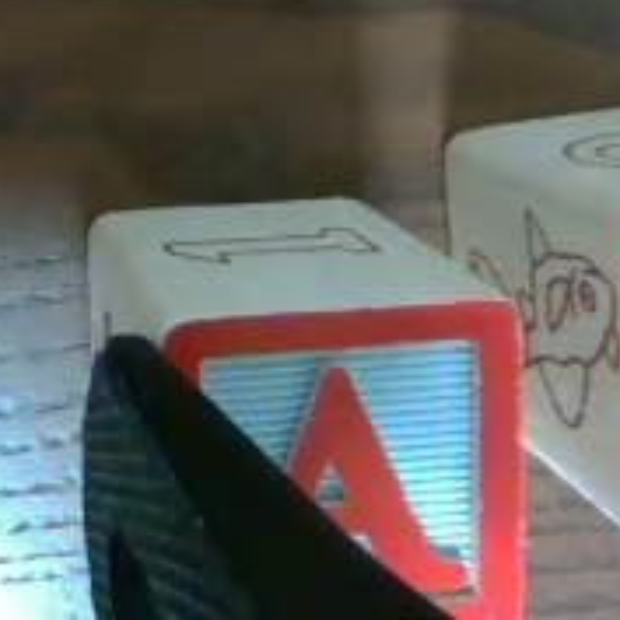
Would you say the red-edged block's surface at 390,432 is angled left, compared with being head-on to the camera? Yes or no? no
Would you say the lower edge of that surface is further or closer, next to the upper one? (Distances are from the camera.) further
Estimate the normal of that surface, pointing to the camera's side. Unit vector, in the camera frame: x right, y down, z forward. (0.35, 0.33, -0.88)
